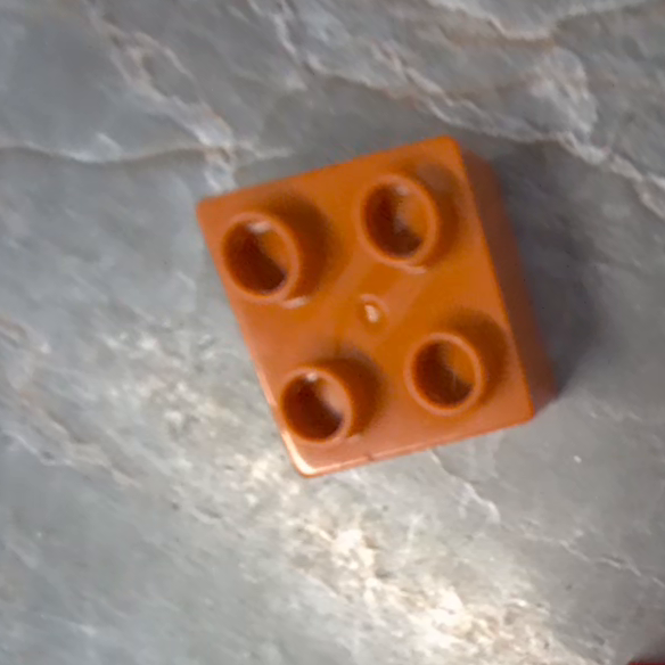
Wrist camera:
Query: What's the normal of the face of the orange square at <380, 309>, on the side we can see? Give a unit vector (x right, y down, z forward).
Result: [-0.35, 0.04, -0.93]
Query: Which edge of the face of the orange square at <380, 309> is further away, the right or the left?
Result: The left edge.
